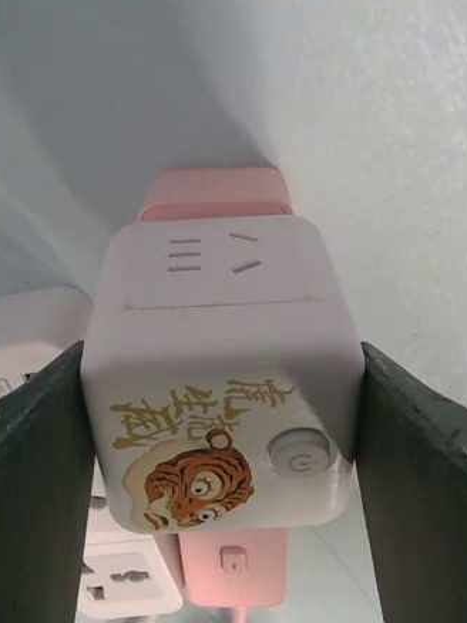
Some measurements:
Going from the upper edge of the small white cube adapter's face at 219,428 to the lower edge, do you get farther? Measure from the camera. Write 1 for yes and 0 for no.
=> 1
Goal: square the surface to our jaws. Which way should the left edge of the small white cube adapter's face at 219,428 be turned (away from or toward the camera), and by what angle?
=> Turn it 1 degree away from the camera
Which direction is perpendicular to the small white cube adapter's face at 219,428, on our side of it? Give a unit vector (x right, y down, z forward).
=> (0.02, 0.49, -0.87)
